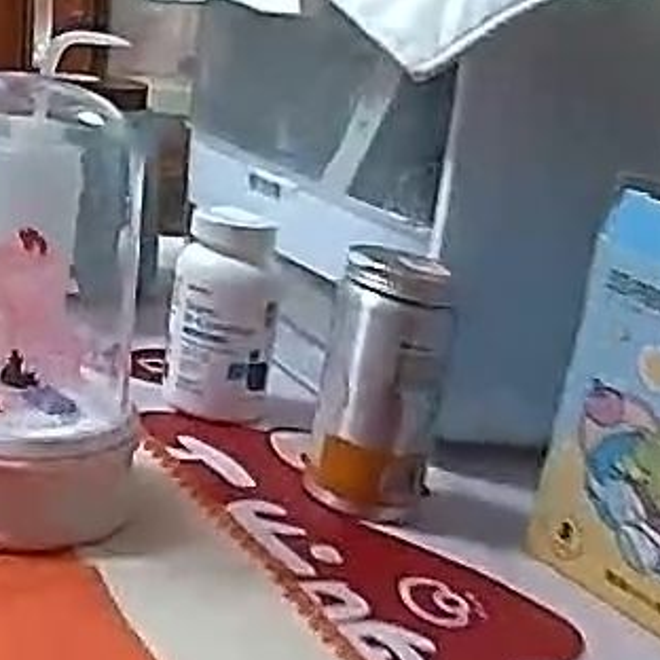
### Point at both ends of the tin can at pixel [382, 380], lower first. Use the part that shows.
[355, 510] and [405, 251]

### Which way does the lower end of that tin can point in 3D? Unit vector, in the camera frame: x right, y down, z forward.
(-0.20, 0.95, 0.23)

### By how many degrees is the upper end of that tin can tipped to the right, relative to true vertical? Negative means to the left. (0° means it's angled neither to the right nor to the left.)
0

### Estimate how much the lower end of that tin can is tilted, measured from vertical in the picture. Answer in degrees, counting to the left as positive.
11

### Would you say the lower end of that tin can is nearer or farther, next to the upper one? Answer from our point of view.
farther

